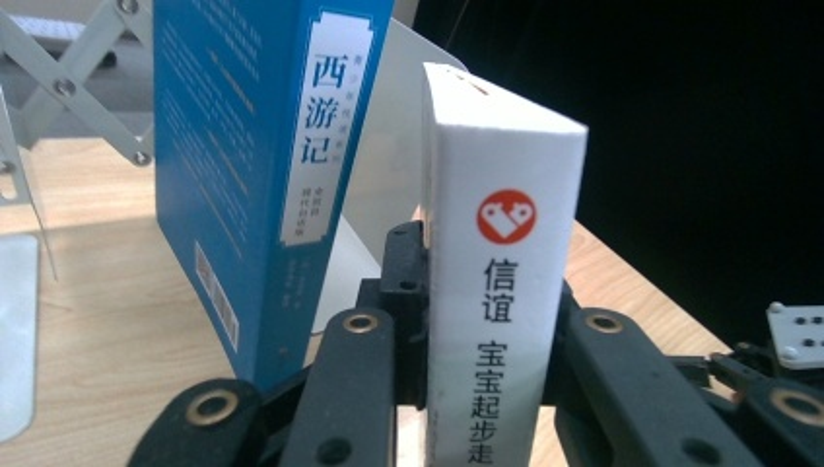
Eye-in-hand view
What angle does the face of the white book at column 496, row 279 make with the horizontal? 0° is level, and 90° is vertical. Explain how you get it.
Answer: Normal (right, down, forward): [-0.04, 0.38, -0.92]
Up: [0.31, -0.76, -0.58]
Result: 77 degrees.
